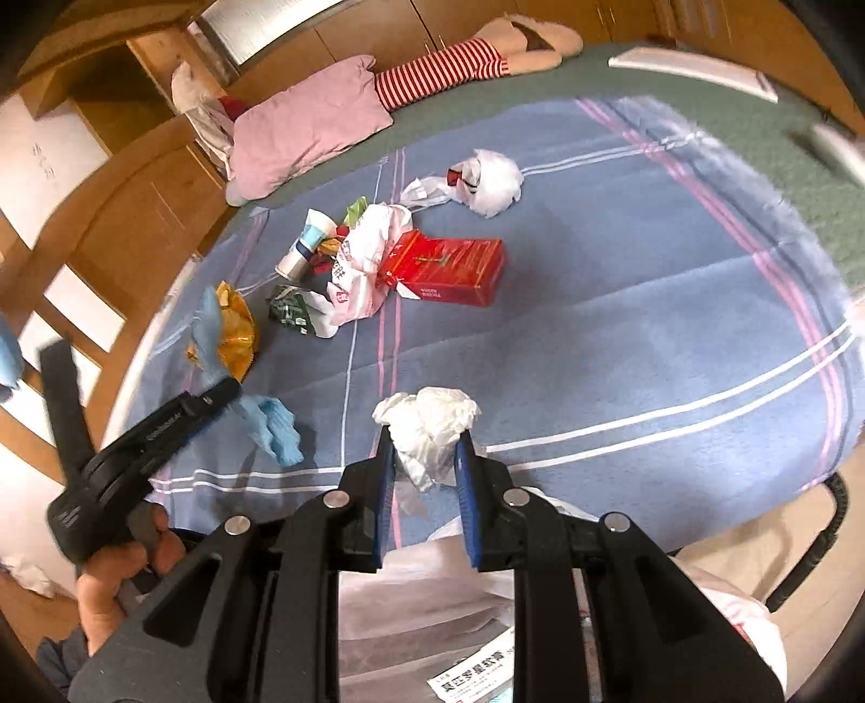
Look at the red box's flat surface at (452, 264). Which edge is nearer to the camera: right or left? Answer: The right edge
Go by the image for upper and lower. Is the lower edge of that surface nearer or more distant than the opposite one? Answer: Nearer
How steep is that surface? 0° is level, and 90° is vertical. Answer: 2°
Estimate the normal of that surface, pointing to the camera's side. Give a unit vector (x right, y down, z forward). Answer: (-0.38, -0.50, -0.78)
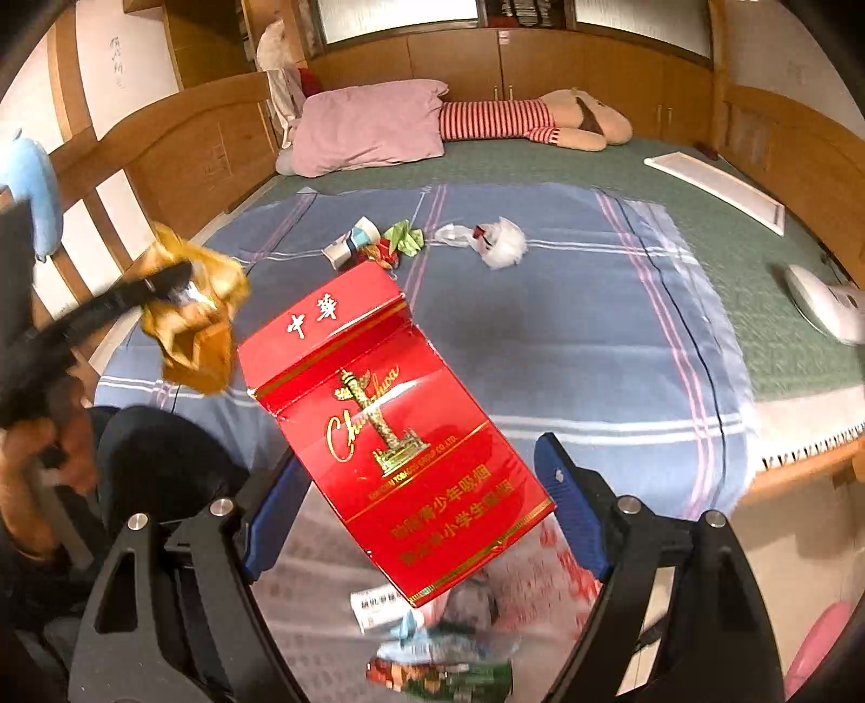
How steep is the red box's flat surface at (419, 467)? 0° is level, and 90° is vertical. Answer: 27°
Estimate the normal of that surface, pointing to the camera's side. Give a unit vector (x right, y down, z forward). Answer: (0.04, -0.29, -0.96)
